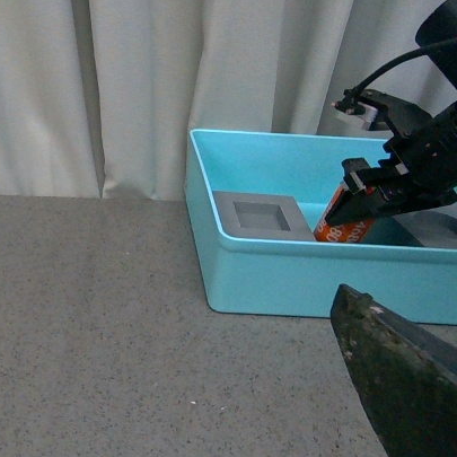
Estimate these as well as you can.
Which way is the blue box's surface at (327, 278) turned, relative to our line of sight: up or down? down
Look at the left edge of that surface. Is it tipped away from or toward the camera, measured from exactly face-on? toward
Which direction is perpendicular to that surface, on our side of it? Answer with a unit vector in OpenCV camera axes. [0.16, 0.67, -0.72]
